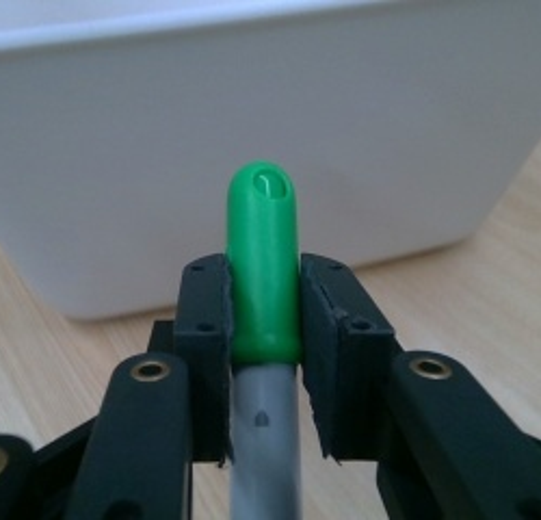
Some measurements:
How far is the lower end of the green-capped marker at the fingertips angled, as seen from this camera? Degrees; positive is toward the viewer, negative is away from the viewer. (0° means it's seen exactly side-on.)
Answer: 21
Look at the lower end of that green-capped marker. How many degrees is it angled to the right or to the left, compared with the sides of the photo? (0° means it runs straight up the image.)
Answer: to the right by 1°
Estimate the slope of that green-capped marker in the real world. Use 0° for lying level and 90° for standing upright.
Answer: 17°
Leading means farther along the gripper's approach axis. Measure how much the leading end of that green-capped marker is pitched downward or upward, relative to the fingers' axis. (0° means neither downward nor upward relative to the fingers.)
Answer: upward by 52°
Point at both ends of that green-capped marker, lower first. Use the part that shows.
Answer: (265, 363) and (261, 163)
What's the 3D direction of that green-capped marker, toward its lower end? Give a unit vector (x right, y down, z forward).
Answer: (0.02, 0.94, -0.35)
